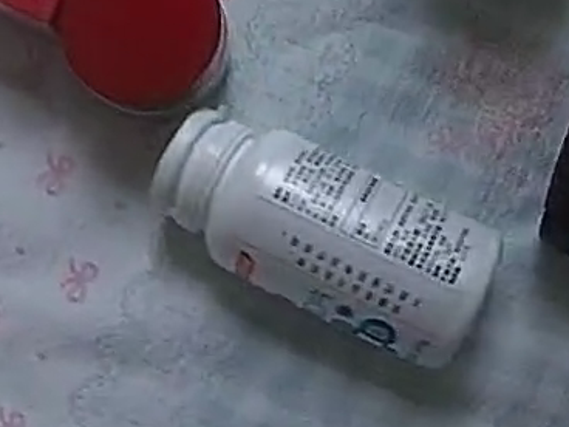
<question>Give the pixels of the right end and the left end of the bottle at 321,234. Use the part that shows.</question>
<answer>476,316 and 169,145</answer>
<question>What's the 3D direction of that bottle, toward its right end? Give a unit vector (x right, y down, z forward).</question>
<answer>x=0.85, y=0.49, z=-0.18</answer>
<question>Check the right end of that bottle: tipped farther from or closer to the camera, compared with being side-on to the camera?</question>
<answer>closer to the camera</answer>
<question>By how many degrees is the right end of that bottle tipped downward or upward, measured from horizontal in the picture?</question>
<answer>downward by 29°</answer>
